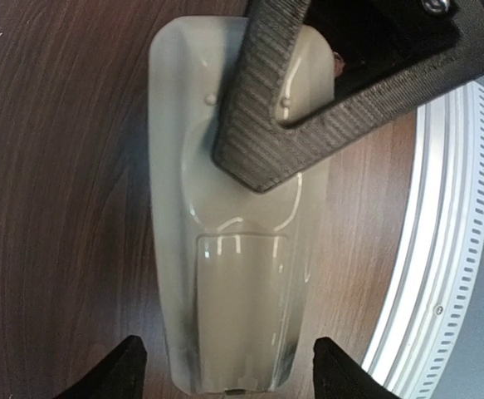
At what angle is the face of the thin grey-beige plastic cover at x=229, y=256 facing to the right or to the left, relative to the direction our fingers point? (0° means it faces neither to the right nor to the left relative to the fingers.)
to the right by 1°
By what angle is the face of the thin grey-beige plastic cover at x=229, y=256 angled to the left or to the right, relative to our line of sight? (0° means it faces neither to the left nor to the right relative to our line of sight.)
to the right by 2°
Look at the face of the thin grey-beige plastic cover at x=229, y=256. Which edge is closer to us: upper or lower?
the upper edge
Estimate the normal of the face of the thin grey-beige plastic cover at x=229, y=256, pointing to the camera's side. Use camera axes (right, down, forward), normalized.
x=0.07, y=0.23, z=-0.97
